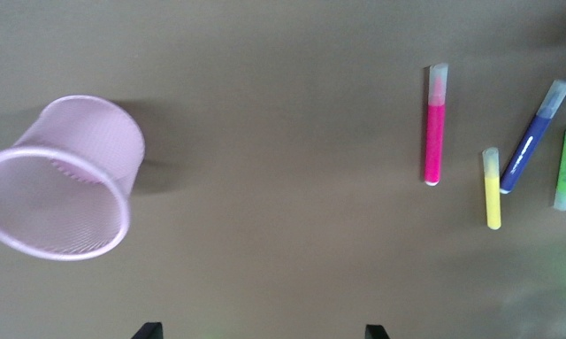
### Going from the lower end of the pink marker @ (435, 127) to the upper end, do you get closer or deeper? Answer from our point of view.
closer

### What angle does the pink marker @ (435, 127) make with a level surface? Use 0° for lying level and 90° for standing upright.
0°

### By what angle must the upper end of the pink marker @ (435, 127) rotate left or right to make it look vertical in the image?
turn it left by 3°

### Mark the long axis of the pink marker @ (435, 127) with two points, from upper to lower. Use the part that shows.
(439, 63) and (431, 185)

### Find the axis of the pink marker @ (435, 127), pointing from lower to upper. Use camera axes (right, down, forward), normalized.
x=-0.22, y=-0.82, z=-0.53

